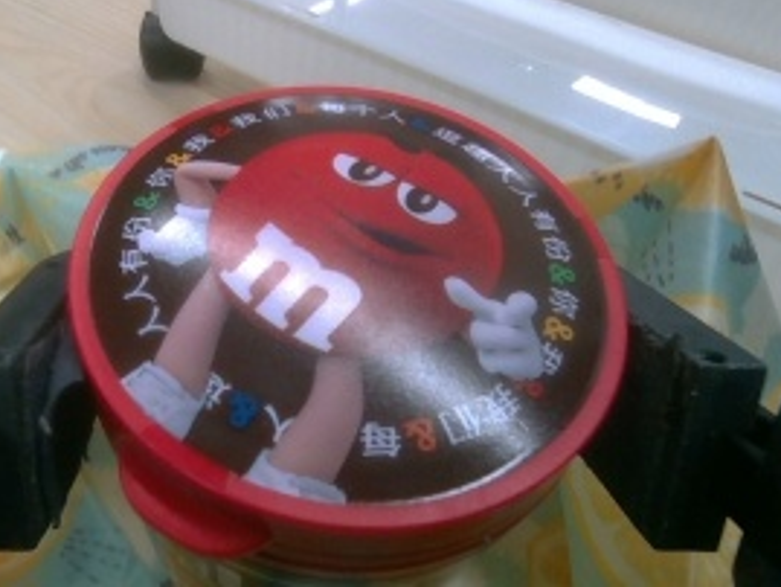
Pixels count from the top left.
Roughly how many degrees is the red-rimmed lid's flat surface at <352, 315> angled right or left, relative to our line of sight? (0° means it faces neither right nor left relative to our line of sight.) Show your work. Normal (right, down, forward): [0.20, -0.58, -0.79]
Result: Right by 11°.
